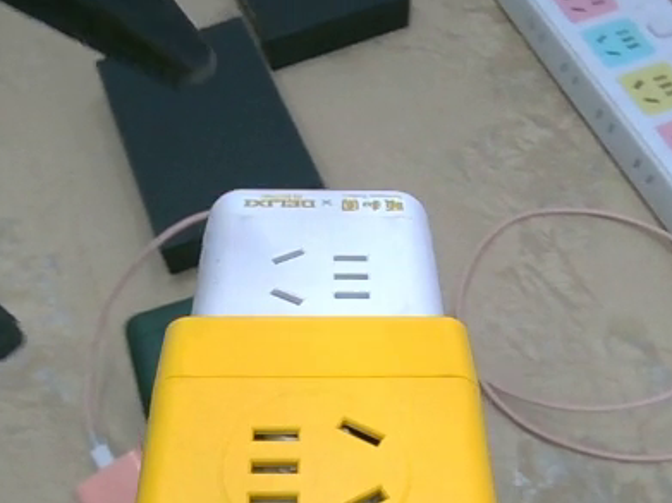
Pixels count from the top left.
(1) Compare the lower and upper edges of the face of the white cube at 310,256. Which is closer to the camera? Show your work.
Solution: Normal (right, down, forward): (0.06, -0.72, -0.69)
Result: The lower edge.
